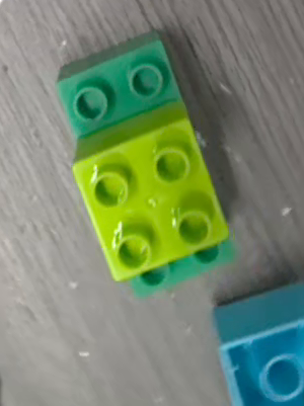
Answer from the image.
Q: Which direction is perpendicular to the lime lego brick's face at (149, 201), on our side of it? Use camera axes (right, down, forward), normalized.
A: x=0.03, y=0.34, z=-0.94
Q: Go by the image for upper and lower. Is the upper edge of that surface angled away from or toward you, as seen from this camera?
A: toward
